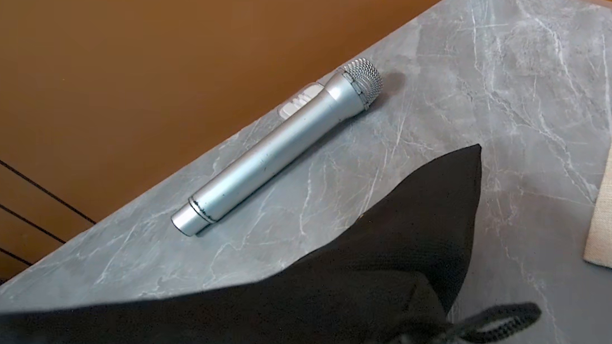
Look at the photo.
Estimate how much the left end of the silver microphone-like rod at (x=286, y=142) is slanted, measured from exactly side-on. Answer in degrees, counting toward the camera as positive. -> -2
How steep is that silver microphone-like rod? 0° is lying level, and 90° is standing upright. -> 4°
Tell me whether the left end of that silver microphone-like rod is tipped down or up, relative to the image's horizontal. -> Down
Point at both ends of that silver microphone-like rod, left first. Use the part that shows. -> (x=178, y=229) and (x=376, y=69)
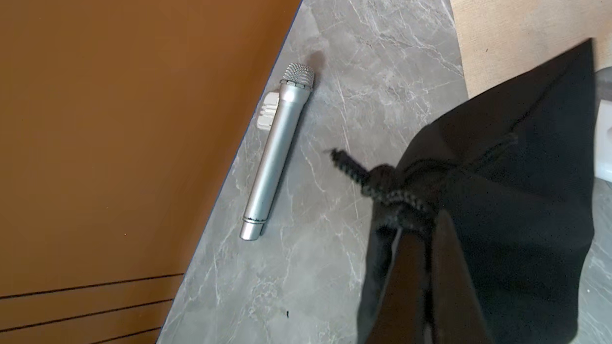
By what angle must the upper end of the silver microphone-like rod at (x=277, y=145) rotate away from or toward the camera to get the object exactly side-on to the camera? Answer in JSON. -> {"turn": "away", "degrees": 6}
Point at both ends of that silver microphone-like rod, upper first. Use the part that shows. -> (x=301, y=64) and (x=249, y=240)
